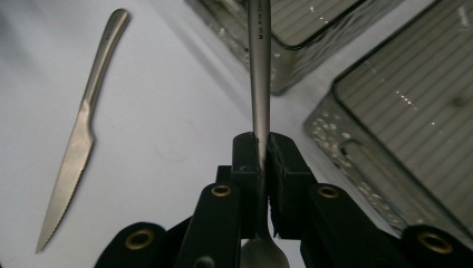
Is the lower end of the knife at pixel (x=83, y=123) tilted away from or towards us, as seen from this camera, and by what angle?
10° towards
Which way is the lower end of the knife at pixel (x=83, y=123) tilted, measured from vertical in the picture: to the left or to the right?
Left
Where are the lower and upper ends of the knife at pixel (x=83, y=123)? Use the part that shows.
(x=46, y=252) and (x=117, y=6)
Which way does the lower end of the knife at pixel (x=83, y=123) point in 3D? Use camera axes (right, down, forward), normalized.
[-0.14, 0.97, -0.22]
